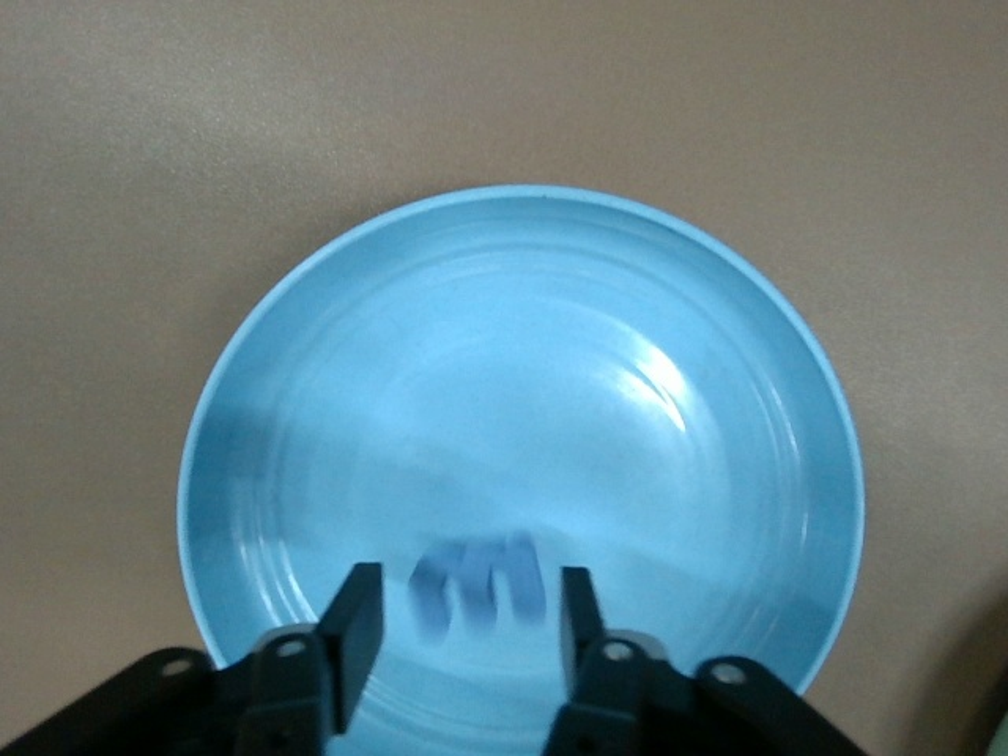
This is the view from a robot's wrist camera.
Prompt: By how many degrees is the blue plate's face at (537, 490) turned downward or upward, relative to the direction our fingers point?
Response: down by 4°

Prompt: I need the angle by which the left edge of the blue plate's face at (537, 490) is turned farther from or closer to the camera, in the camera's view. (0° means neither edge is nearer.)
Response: closer by 4°

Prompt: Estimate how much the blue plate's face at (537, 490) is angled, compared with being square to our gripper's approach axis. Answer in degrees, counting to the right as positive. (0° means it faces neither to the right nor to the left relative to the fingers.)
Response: 1

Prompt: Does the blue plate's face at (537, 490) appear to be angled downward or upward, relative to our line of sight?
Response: down

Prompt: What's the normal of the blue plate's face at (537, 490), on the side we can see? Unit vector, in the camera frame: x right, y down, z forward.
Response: x=0.01, y=0.15, z=-0.99

